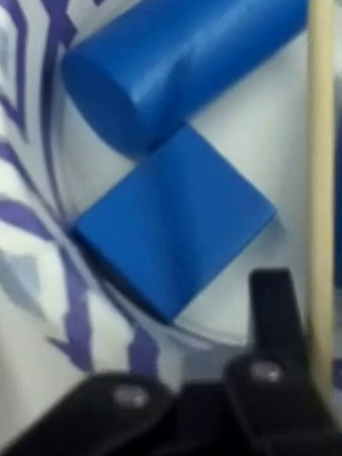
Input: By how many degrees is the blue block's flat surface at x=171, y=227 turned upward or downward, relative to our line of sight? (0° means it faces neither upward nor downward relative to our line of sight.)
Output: up by 15 degrees
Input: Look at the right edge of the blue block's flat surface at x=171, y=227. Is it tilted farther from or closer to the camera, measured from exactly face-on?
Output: farther
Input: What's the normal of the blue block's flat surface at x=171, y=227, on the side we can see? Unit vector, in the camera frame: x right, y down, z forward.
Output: (0.20, -0.26, -0.94)
